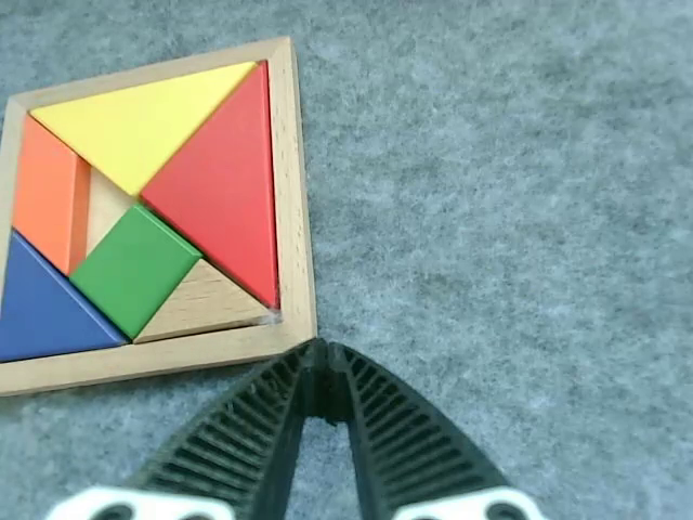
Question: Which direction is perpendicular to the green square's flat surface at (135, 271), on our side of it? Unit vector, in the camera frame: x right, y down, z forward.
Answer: (-0.21, -0.28, -0.93)

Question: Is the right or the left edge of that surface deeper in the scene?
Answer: left

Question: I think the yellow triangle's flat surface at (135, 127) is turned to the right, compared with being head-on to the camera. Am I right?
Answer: nope

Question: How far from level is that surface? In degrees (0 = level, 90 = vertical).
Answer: 1 degree

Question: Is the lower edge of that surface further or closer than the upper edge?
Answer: closer

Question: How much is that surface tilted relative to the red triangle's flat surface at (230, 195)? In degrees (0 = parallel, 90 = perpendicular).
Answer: 2 degrees

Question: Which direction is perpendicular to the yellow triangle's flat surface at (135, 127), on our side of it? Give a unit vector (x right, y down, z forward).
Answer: (-0.20, -0.32, -0.93)

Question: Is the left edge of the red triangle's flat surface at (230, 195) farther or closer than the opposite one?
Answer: farther

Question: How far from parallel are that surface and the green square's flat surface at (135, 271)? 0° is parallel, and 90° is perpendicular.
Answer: 2 degrees

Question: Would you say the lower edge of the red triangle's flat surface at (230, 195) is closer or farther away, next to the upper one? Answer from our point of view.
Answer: closer

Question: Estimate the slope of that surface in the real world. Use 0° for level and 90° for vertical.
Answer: 1 degree

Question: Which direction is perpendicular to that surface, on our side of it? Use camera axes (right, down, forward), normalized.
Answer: (-0.18, -0.30, -0.94)

